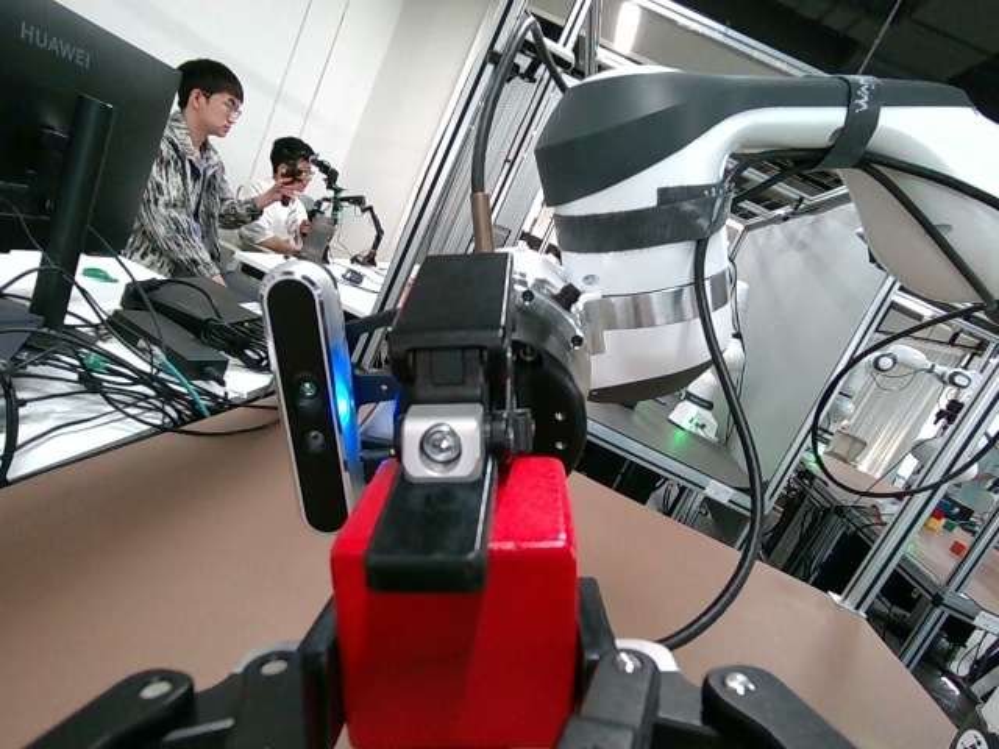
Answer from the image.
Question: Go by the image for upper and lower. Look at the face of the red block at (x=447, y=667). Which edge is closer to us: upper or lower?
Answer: Upper.

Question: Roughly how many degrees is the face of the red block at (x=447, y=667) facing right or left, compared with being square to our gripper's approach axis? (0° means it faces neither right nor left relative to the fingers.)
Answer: 2° left.

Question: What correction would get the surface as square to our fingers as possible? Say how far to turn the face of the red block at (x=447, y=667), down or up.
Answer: Turn it 6° up.

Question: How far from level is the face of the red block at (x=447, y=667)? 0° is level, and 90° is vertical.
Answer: 89°.

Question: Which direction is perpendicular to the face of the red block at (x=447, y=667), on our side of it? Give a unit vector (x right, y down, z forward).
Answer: [-0.05, 0.18, -0.98]

